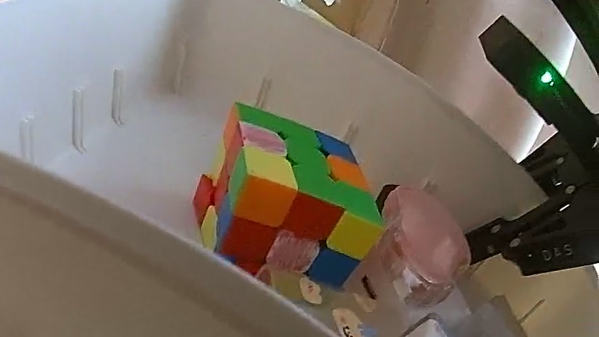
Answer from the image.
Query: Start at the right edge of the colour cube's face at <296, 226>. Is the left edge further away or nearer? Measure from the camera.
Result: Nearer
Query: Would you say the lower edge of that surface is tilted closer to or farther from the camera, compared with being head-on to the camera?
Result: Farther
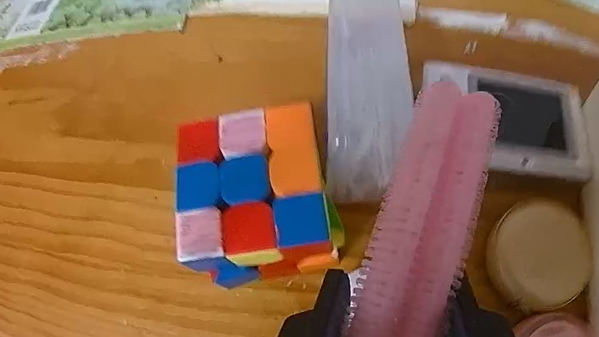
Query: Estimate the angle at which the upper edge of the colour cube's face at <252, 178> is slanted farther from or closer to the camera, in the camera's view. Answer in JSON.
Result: {"direction": "farther", "degrees": 22}
